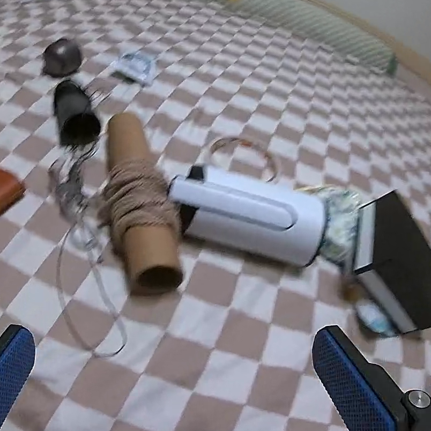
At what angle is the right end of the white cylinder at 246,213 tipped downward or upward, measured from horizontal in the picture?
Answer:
18° down
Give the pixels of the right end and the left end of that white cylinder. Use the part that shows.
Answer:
323,240 and 169,189
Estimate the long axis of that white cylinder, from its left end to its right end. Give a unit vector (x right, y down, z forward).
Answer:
(0.95, 0.31, 0.04)
